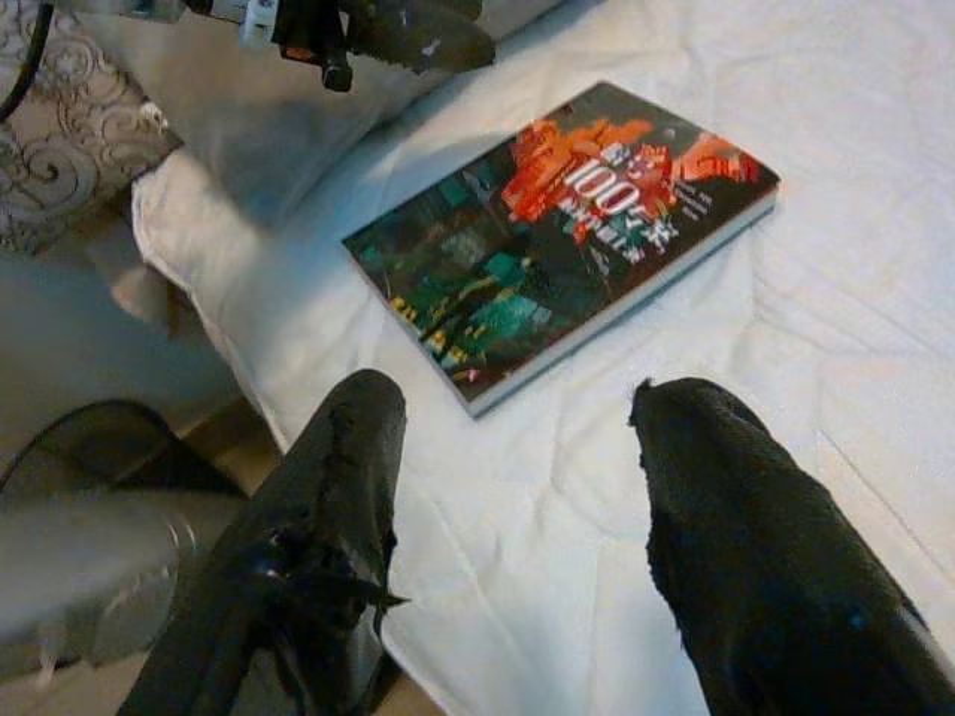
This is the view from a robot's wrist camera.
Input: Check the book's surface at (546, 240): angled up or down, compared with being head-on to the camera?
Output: Up
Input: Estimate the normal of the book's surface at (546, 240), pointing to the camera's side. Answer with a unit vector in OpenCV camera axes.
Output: (-0.25, -0.52, -0.82)
